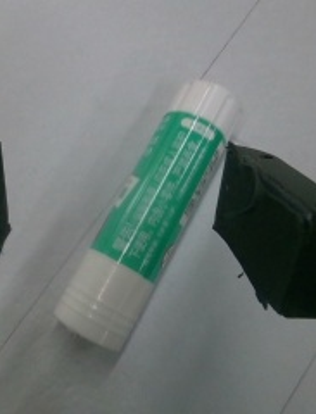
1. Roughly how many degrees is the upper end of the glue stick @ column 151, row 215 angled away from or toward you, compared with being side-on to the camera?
away from me by 13 degrees
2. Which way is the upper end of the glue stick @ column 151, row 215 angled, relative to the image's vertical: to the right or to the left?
to the right
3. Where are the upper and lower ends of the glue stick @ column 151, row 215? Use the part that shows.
column 214, row 84 and column 91, row 342
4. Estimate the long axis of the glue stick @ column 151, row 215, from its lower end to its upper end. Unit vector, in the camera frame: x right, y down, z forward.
x=0.41, y=-0.88, z=0.23
